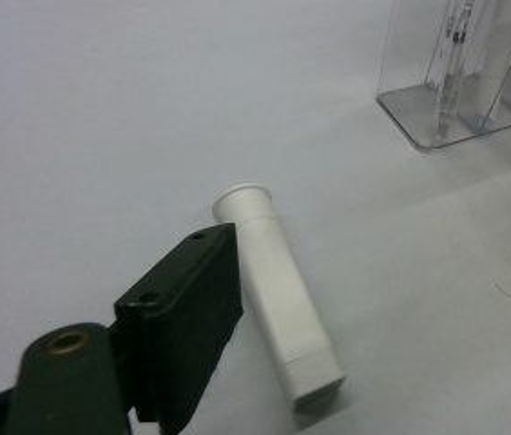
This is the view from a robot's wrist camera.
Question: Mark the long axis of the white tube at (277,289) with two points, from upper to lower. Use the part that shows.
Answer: (237,186) and (319,398)

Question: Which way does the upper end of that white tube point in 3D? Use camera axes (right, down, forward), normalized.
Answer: [-0.30, -0.77, 0.57]

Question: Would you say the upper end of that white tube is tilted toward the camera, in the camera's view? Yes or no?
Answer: No

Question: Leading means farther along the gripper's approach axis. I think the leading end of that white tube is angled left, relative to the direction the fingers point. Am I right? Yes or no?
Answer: Yes

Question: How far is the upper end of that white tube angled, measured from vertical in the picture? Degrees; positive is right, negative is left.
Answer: -21

